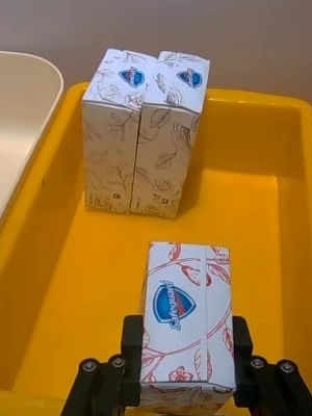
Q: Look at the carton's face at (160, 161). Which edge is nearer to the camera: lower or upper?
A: the upper edge
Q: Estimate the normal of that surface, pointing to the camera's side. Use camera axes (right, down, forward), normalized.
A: x=-0.15, y=0.73, z=-0.67
